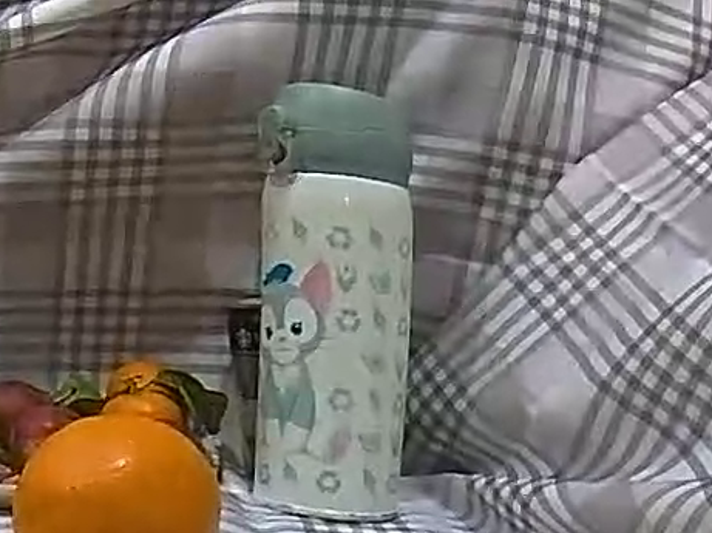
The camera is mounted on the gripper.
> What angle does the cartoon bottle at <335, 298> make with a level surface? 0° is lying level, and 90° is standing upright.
78°.
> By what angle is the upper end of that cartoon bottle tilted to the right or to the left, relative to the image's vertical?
1° to the right.
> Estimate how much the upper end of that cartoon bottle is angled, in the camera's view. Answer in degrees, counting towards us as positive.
-1
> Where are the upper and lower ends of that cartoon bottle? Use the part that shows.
<334, 84> and <326, 515>
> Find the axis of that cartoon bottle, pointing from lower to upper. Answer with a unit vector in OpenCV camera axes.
(0.06, -1.00, 0.05)
